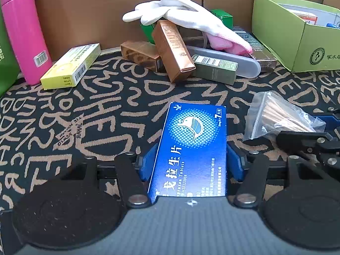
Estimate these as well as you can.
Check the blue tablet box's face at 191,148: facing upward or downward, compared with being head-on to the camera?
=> upward
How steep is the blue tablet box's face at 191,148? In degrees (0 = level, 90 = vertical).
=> 1 deg
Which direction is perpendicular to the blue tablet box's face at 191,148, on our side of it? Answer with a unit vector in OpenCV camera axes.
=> [-0.10, -0.62, -0.78]
